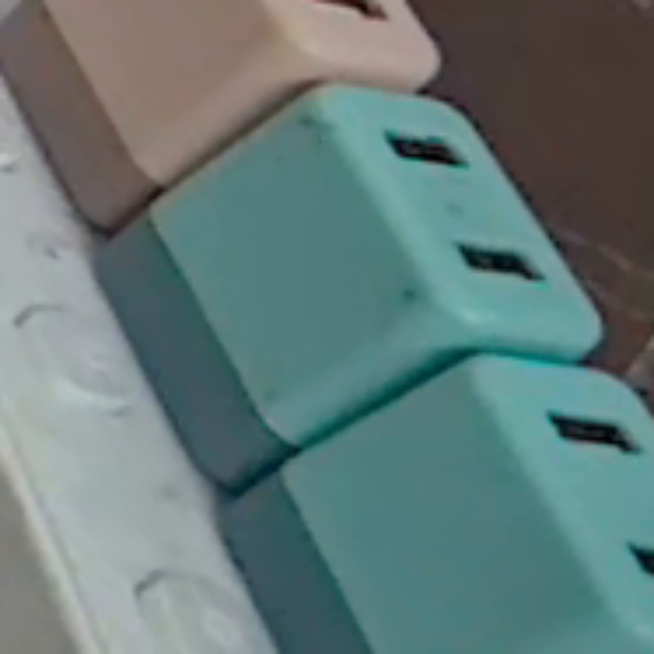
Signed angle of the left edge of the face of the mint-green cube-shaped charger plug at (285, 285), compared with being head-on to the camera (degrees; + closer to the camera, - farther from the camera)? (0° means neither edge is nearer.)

-42

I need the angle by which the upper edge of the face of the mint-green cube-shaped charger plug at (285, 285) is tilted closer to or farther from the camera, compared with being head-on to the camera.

Farther by 7°.

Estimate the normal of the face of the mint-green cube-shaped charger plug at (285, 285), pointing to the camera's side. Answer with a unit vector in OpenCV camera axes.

x=-0.66, y=-0.09, z=-0.75

